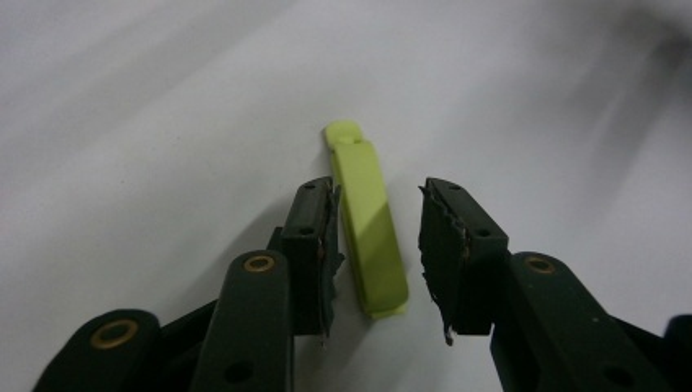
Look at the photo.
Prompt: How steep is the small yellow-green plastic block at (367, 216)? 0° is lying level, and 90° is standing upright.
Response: 0 deg

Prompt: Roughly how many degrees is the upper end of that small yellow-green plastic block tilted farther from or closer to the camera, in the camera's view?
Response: farther from the camera by 16 deg

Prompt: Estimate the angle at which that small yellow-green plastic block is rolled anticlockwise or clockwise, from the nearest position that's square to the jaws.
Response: anticlockwise by 13 deg

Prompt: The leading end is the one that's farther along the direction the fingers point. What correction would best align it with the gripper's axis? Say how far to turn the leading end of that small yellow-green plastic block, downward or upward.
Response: turn it downward by 54 deg

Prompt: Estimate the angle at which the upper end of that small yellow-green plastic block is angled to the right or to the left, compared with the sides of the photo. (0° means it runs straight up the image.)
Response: to the left by 12 deg

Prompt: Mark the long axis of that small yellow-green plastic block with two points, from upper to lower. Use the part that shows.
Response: (346, 119) and (389, 315)

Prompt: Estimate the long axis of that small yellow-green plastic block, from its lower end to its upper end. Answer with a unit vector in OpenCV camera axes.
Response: (-0.19, -0.93, 0.31)

